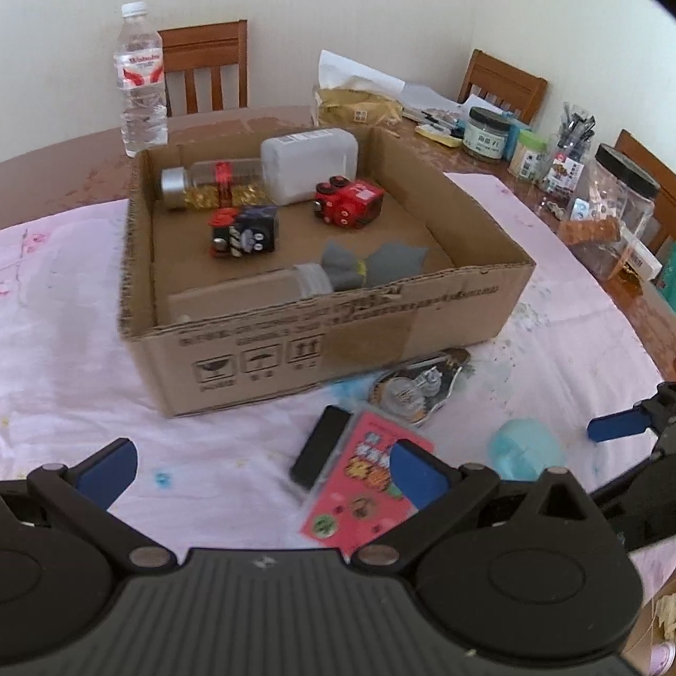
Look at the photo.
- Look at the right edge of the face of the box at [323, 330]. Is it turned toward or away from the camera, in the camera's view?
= away
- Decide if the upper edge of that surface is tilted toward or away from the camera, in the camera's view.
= toward
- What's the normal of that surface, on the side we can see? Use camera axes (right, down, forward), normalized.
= (0.37, 0.73, -0.57)
